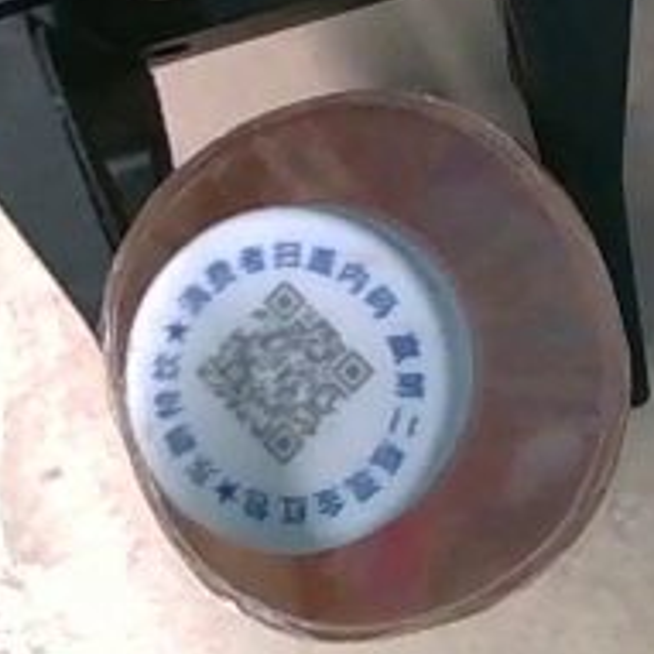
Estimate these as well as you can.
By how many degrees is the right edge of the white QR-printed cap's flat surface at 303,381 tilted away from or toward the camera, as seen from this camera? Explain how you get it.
Normal (right, down, forward): x=-0.09, y=0.16, z=-0.98
Result: 6° toward.
